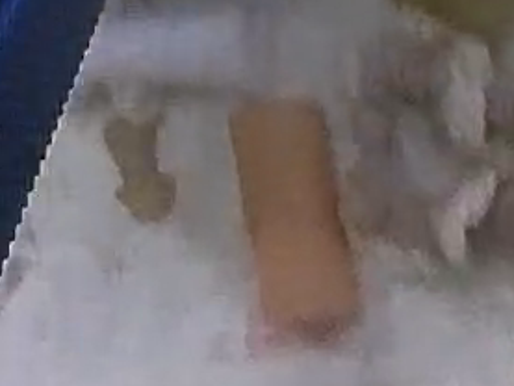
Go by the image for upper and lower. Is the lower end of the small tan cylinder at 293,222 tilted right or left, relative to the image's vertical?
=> Right.
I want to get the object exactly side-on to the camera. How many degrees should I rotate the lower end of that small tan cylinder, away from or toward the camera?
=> Turn it away from the camera by 1 deg.
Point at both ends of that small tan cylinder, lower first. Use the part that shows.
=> 317,346 and 270,97
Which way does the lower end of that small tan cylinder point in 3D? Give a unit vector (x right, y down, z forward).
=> x=0.15, y=0.99, z=-0.04
